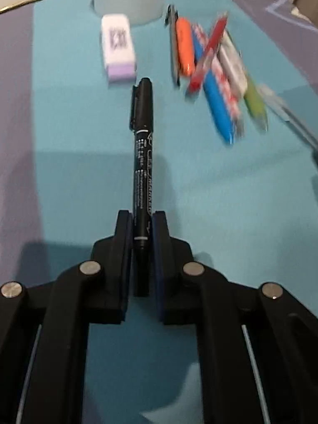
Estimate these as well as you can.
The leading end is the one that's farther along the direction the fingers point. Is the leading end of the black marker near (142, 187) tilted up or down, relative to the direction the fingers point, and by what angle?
Up by 45 degrees

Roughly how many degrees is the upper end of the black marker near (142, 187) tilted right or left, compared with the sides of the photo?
Right by 1 degree

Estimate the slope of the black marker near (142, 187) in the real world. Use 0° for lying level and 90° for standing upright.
2 degrees

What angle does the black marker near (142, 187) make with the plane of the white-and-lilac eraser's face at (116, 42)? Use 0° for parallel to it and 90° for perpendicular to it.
5 degrees

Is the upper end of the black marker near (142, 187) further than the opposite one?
Yep

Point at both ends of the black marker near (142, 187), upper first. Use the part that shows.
(144, 77) and (141, 296)

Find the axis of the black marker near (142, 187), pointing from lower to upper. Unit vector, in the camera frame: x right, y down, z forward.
[-0.01, -0.96, 0.28]

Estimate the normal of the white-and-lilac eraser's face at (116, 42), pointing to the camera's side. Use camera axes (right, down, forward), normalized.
[0.15, -0.20, -0.97]

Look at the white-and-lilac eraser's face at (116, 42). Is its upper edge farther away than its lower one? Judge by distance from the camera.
Yep

